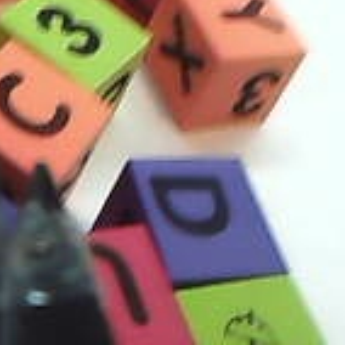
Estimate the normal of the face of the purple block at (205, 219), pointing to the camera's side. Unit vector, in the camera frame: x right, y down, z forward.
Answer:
x=0.37, y=-0.61, z=-0.70
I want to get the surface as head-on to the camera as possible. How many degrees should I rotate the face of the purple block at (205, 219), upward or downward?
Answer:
Turn it downward by 40 degrees.
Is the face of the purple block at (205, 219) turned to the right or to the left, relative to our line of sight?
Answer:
To the right.
